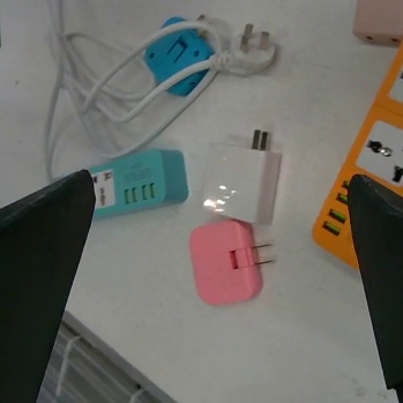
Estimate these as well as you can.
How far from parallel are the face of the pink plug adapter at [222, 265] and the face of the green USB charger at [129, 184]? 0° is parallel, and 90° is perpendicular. 1 degree
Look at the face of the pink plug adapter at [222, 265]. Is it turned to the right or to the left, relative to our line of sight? Left
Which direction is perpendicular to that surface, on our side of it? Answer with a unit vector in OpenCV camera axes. [-0.58, 0.02, -0.81]
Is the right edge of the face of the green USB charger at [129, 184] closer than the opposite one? Yes
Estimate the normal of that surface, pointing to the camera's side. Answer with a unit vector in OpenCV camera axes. [-0.60, 0.01, -0.80]
